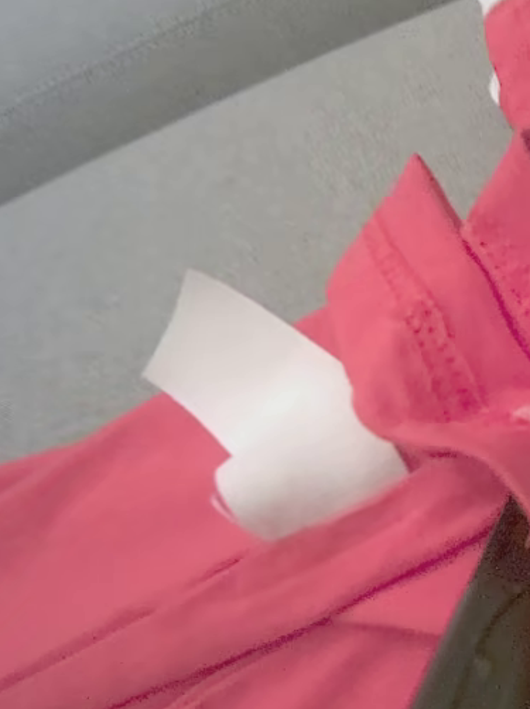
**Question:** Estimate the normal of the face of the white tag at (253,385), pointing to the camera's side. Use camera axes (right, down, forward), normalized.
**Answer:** (-0.44, -0.46, -0.77)

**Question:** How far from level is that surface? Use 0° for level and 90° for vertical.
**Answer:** 6 deg

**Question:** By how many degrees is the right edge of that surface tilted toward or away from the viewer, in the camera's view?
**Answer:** toward by 30 deg

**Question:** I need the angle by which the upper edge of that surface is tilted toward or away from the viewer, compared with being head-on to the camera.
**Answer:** away by 28 deg

